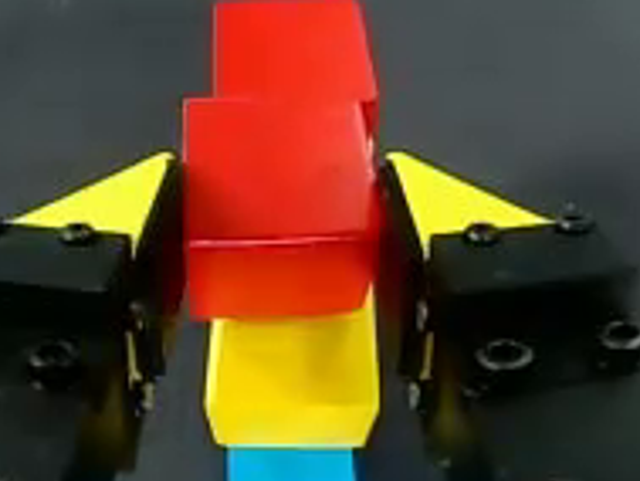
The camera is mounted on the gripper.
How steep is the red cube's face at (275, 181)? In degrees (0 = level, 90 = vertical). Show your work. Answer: Normal (right, down, forward): x=-0.04, y=-0.49, z=-0.87
Up: x=0.03, y=-0.52, z=-0.85
Result: 5 degrees.
